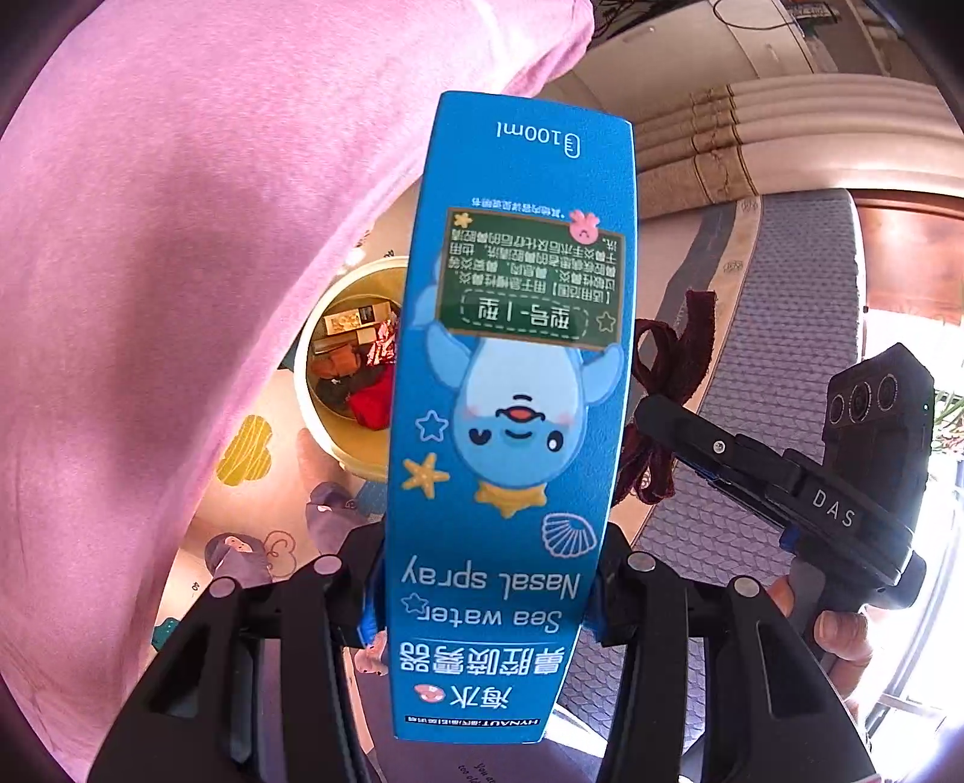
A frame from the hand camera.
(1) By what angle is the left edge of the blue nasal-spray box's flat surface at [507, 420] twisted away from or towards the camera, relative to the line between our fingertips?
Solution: 2° towards the camera.
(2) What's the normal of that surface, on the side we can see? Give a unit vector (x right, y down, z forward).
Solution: [0.04, 0.07, -1.00]
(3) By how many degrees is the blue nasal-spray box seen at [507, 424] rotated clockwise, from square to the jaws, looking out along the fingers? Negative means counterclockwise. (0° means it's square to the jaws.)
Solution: 5
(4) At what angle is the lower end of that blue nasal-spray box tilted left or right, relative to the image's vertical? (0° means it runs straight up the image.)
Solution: 6° left.
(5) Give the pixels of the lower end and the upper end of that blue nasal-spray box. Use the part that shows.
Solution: [467, 750] and [532, 94]
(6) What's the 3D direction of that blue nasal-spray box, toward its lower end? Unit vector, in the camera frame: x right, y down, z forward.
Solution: [-0.09, 0.99, 0.06]
